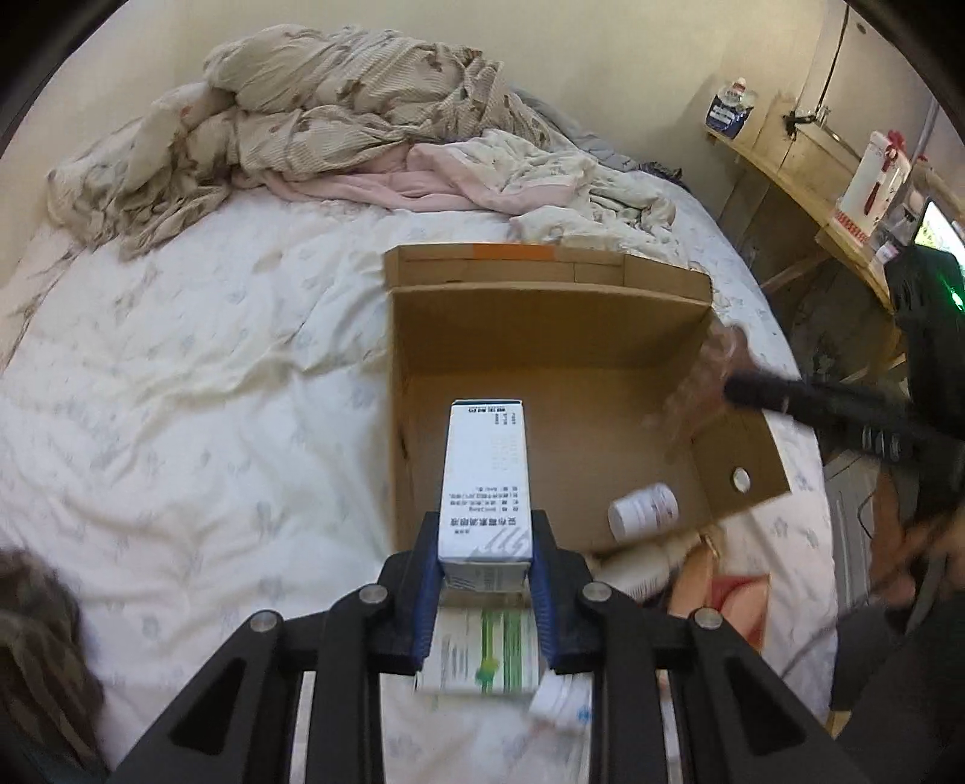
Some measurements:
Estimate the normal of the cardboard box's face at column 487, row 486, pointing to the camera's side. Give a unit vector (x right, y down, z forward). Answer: x=-0.05, y=-0.74, z=-0.67
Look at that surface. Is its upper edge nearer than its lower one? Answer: No
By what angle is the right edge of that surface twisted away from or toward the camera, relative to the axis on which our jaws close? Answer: 3 degrees toward
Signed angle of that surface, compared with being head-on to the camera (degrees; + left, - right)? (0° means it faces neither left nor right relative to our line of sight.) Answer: 3
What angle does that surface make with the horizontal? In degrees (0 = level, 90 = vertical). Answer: 14 degrees
